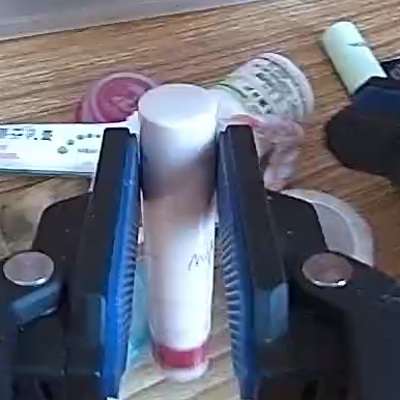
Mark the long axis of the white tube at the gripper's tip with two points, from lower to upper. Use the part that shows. (181,378) and (179,84)
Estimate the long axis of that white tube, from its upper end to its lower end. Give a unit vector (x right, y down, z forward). [-0.01, 0.78, 0.63]
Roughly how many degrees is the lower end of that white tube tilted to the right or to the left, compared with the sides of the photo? 0°.
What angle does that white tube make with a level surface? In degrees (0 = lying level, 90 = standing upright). 67°.
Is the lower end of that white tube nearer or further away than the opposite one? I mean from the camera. Further away.
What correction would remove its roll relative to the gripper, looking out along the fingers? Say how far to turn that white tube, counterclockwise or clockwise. Turn it 1° clockwise.
